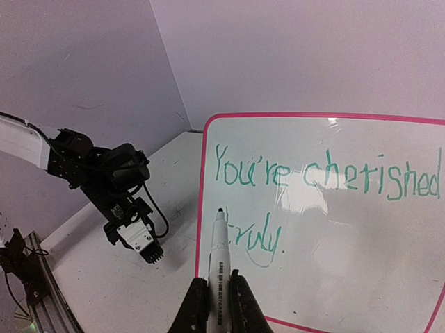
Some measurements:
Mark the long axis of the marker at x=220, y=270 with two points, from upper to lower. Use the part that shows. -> x=221, y=208 and x=218, y=332
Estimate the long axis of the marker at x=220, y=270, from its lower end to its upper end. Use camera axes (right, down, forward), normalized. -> (0.01, -0.38, 0.92)
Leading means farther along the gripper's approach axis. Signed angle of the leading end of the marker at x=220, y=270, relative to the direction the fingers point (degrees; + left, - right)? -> -2
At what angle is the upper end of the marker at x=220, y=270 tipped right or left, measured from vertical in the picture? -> Right by 2°
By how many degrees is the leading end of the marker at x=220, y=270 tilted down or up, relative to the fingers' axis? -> Down by 4°
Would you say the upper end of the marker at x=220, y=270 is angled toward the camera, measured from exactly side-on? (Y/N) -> N
